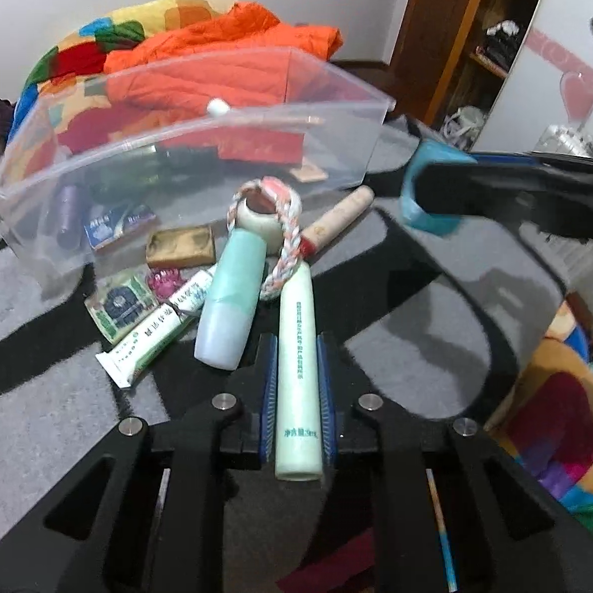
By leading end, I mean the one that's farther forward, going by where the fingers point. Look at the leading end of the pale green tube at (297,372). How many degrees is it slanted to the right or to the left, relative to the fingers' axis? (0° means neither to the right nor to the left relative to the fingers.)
left by 1°
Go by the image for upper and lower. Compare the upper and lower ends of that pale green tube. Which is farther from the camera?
upper
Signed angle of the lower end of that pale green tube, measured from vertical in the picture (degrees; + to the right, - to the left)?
2
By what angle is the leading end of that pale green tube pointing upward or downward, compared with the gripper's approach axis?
up by 20°
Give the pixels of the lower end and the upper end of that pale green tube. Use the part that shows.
(301,481) and (295,262)
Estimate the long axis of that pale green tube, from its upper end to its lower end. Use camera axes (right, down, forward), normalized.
x=0.02, y=0.66, z=-0.75
